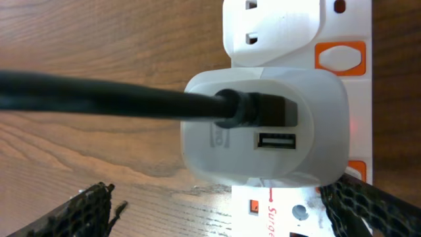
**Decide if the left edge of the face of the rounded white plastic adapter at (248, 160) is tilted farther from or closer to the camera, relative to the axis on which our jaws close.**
farther

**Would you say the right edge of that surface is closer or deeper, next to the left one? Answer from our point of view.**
closer

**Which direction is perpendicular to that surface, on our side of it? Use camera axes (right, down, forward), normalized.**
(-0.45, 0.03, -0.89)

